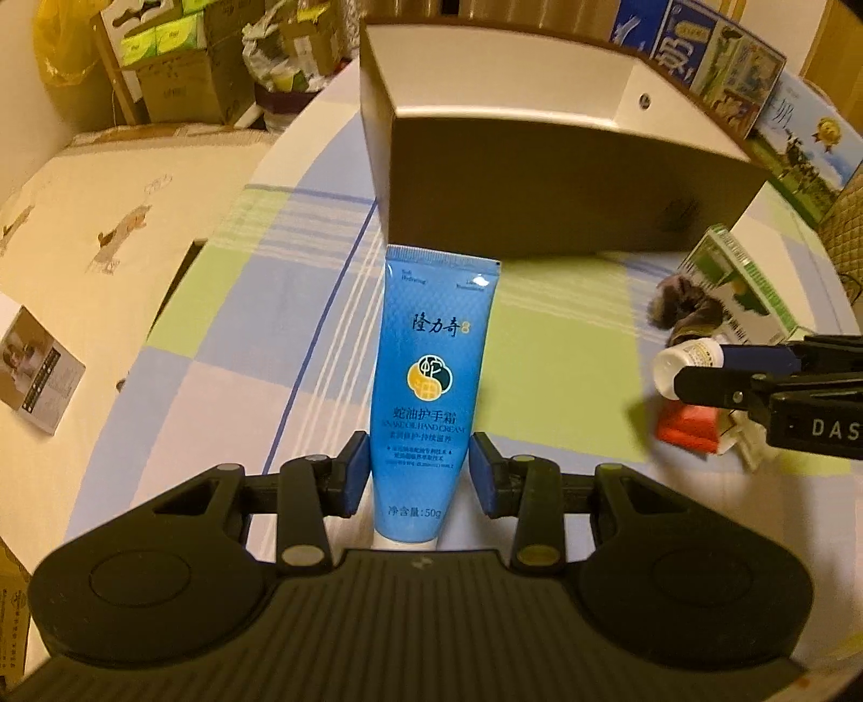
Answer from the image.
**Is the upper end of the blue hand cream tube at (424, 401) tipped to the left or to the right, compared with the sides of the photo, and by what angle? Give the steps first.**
Ends: upper (443, 250); lower (403, 551)
Result: To the right by 8 degrees.

